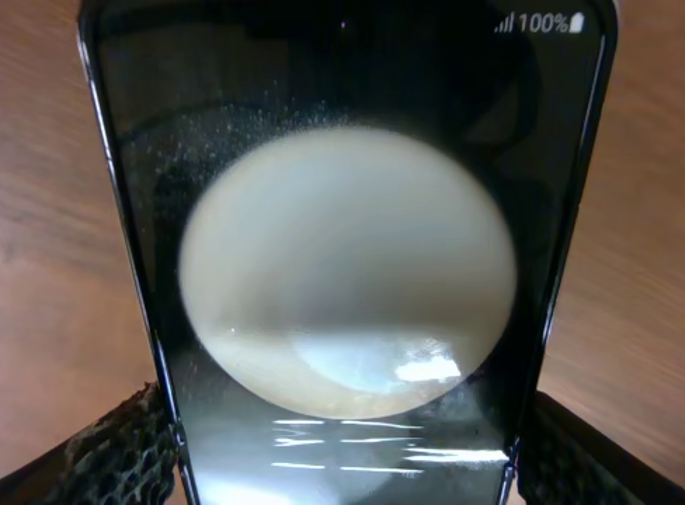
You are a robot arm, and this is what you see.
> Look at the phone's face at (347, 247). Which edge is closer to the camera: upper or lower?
The upper edge
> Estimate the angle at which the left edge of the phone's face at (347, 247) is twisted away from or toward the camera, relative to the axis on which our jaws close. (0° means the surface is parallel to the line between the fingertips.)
2 degrees away from the camera
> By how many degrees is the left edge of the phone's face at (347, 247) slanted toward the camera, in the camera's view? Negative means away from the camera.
-3
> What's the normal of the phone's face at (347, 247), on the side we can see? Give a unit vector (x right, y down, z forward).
x=-0.06, y=0.41, z=-0.91
